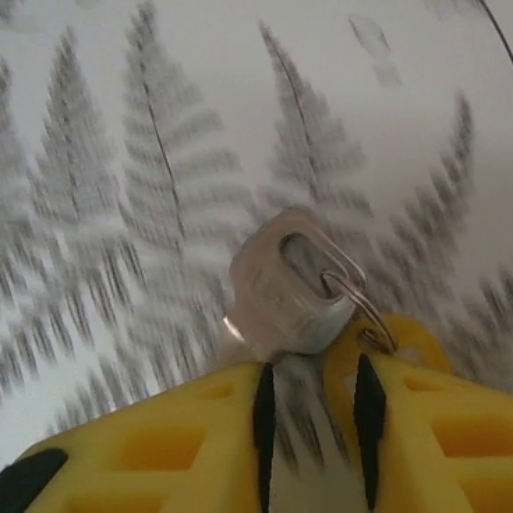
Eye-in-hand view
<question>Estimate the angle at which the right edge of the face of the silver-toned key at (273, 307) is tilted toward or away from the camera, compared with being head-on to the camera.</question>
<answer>21 degrees toward</answer>
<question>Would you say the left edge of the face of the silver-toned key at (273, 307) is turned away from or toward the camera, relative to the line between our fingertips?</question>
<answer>Away</answer>
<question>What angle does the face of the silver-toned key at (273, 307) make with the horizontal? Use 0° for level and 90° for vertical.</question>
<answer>5 degrees</answer>
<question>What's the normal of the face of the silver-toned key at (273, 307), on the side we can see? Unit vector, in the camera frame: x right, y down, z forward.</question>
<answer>x=-0.39, y=-0.03, z=-0.92</answer>
